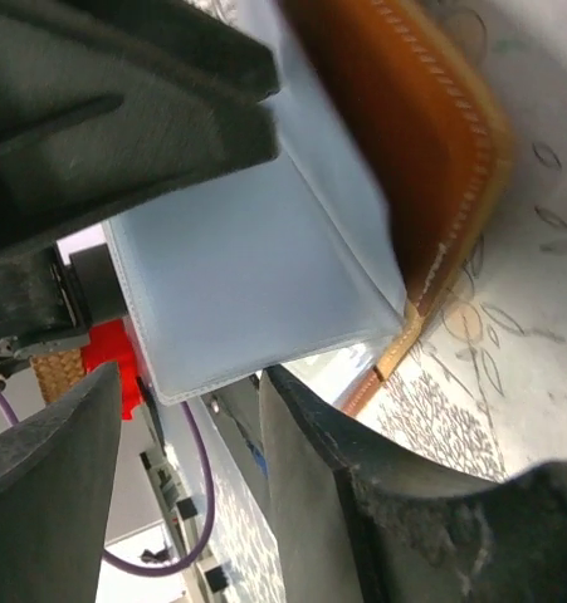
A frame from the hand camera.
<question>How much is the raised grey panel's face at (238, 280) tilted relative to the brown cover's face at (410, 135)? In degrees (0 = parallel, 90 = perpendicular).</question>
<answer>75 degrees</answer>
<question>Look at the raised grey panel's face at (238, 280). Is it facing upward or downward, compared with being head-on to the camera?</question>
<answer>Up</answer>
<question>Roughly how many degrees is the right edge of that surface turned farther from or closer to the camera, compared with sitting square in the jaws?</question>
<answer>6 degrees closer</answer>
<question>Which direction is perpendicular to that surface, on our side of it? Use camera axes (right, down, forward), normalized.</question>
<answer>[0.04, -0.12, -0.99]</answer>
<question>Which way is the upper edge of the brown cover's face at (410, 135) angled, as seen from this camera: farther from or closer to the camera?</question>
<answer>Closer</answer>
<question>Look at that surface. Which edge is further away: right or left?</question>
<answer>Left</answer>
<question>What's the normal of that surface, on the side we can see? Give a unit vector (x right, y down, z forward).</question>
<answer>[-0.88, 0.32, -0.35]</answer>
